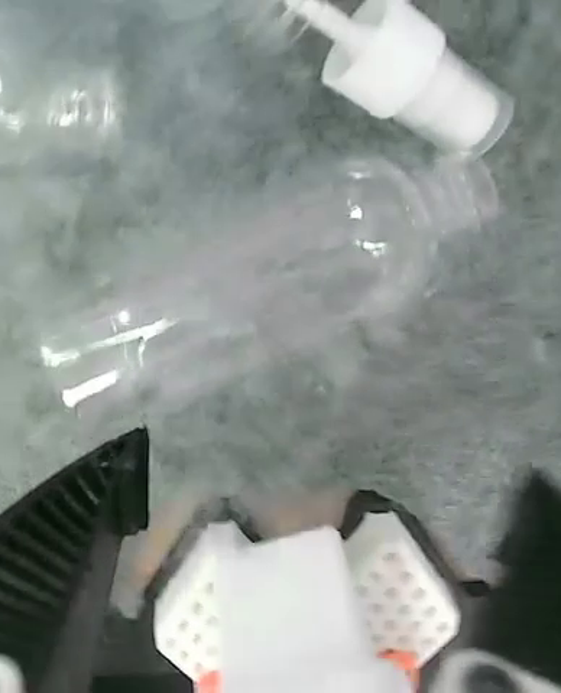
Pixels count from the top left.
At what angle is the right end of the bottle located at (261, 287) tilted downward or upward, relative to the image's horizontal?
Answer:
upward by 26°
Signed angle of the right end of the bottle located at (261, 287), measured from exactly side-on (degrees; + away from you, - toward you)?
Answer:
-6
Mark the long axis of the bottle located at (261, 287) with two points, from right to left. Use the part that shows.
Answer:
(489, 175) and (54, 388)
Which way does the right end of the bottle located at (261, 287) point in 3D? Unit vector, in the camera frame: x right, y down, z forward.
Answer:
(0.90, -0.42, -0.10)
